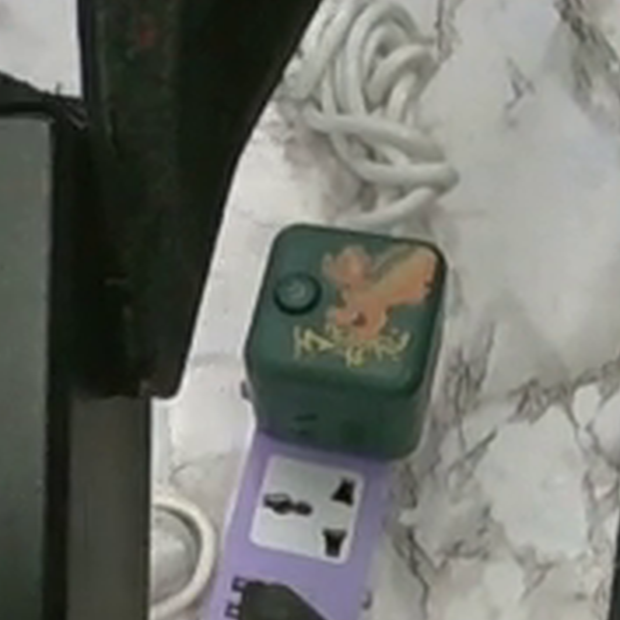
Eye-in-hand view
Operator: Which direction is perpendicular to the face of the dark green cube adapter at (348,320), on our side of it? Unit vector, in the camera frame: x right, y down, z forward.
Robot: (-0.04, -0.44, -0.90)
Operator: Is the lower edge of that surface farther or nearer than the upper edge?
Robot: nearer
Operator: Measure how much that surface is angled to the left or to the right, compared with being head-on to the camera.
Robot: 1° left
